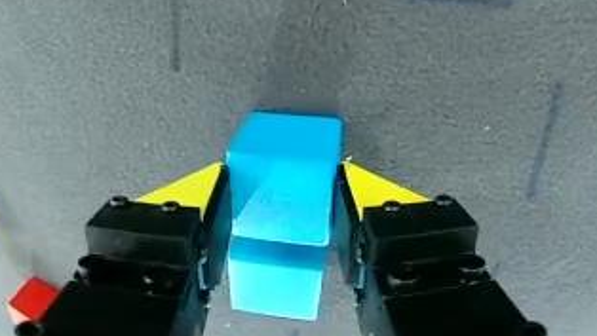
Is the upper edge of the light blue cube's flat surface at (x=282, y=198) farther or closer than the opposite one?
closer

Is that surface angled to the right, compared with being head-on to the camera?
no

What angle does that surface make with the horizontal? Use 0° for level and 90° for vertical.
1 degree

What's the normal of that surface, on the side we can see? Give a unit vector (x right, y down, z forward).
x=-0.11, y=0.52, z=-0.85

